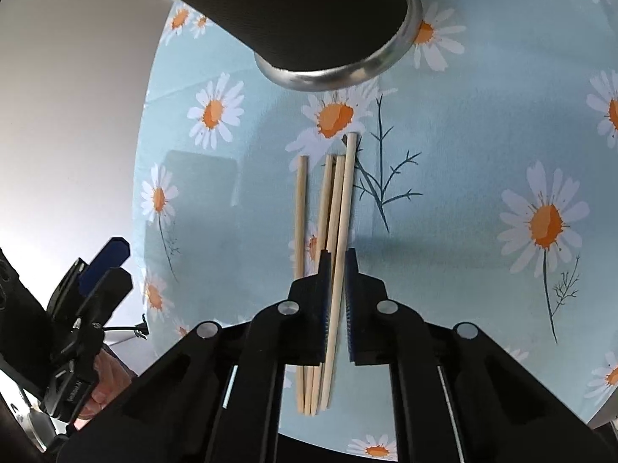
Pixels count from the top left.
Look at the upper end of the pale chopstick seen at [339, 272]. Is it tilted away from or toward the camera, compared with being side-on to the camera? Toward.
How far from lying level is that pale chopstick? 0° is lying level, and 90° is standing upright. 0°.
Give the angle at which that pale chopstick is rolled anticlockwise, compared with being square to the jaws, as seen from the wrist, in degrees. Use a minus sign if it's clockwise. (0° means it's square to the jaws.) -5
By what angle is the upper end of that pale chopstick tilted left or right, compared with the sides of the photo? 6° right.
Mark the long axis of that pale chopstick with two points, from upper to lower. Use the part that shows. [352, 132] and [324, 409]
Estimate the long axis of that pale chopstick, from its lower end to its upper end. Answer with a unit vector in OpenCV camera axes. [0.08, -0.98, -0.18]
